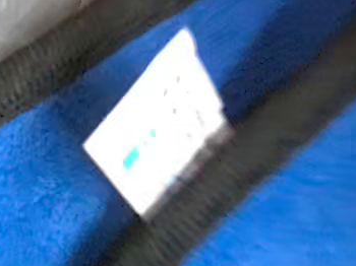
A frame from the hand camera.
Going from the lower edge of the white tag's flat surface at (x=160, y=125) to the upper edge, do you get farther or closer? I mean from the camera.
farther
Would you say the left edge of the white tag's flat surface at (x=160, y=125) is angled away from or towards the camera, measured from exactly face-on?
towards
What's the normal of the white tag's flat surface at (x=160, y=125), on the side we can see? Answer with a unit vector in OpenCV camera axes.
[0.42, -0.15, -0.89]
